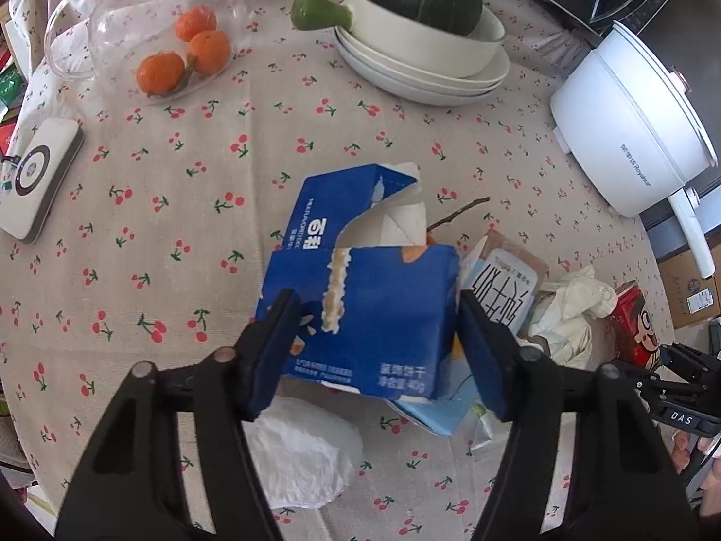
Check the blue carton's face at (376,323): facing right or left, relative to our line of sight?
Left
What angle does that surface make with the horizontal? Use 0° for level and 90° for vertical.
43 deg
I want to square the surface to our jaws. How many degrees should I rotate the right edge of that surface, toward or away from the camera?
Turn it 25 deg away from the camera
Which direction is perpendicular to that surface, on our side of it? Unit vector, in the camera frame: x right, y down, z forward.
x=-0.46, y=-0.27, z=-0.85
